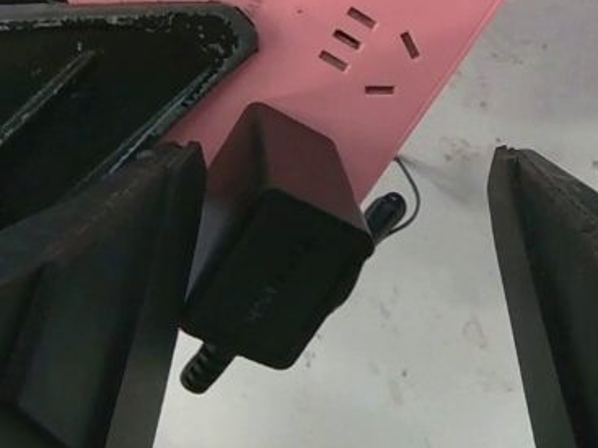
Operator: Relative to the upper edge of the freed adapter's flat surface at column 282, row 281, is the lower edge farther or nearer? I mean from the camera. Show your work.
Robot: Normal (right, down, forward): x=0.06, y=0.45, z=-0.89
Result: Farther.
